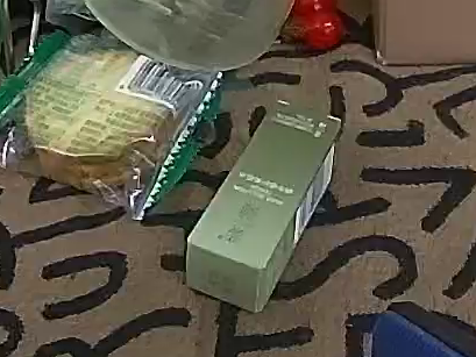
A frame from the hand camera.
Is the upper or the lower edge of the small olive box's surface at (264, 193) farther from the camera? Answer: The upper edge
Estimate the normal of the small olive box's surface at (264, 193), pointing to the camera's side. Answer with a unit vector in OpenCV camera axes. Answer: x=0.03, y=-0.67, z=-0.74
